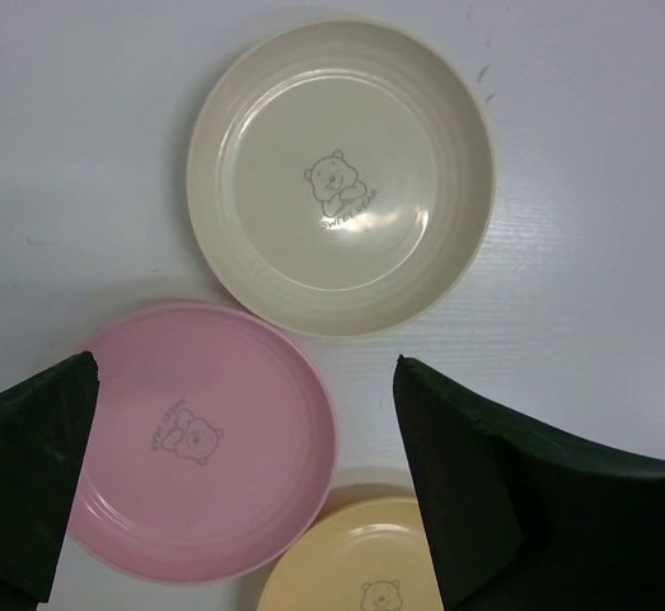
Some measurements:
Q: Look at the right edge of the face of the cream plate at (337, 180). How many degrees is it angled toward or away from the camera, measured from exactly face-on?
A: 14° away
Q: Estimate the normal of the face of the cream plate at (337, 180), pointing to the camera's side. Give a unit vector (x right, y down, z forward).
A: x=0.24, y=0.15, z=-0.96
